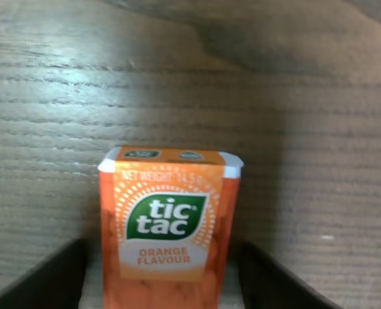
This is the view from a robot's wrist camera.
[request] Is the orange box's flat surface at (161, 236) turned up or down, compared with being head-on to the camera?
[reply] down
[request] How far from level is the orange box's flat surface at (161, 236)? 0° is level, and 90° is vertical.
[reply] 2 degrees
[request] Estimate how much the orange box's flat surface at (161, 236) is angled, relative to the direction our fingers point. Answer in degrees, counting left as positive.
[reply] -4
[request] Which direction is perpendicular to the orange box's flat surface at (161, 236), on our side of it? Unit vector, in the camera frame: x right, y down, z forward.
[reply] x=0.12, y=0.26, z=-0.96
